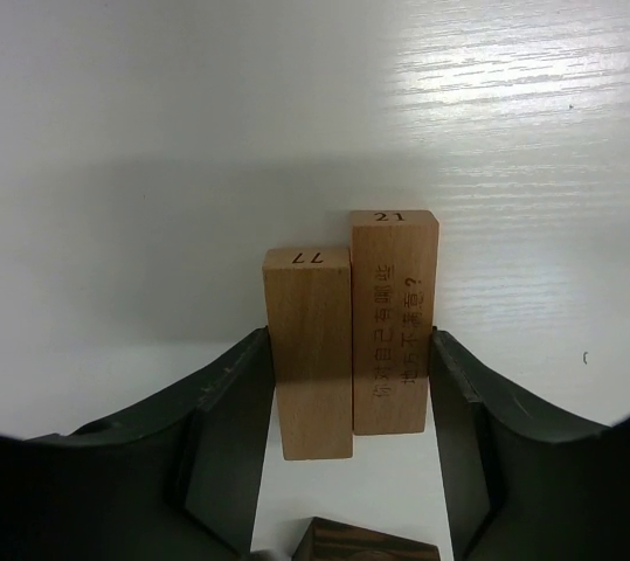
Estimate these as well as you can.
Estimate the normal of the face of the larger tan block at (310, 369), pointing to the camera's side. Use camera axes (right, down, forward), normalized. (-0.06, 0.42, -0.91)
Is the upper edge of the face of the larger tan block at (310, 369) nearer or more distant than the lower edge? Nearer
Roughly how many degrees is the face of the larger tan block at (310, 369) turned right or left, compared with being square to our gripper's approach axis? Right by 3 degrees
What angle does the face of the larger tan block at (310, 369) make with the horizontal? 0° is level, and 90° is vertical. 1 degree
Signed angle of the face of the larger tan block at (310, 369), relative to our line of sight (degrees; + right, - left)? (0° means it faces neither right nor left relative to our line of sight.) -4
